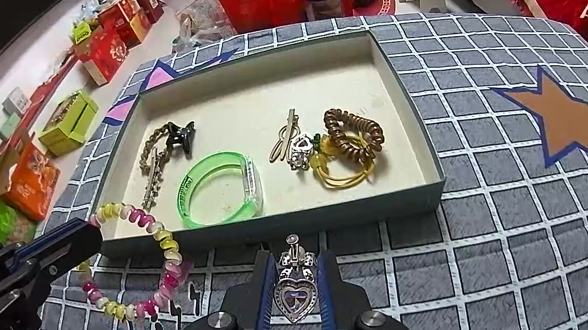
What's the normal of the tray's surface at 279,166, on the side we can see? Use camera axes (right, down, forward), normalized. [-0.22, -0.62, -0.76]
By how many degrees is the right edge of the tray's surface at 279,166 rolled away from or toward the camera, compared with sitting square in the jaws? 13° toward
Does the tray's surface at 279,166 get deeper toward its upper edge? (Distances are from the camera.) Yes
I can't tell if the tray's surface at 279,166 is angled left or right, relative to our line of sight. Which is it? Left
